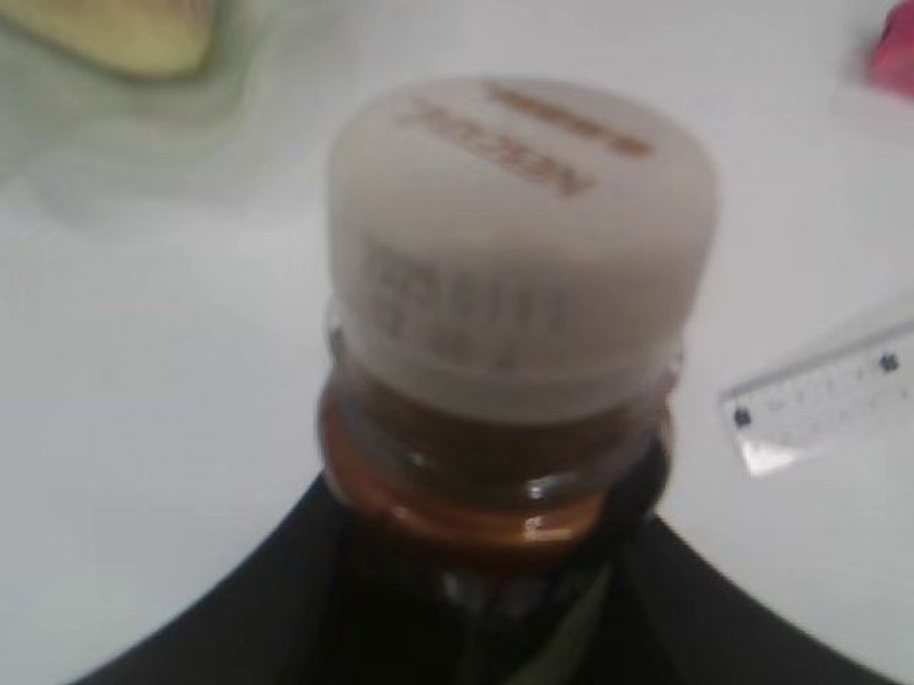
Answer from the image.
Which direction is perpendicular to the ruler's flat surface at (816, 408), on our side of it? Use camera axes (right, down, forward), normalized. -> [-0.07, -0.02, -1.00]
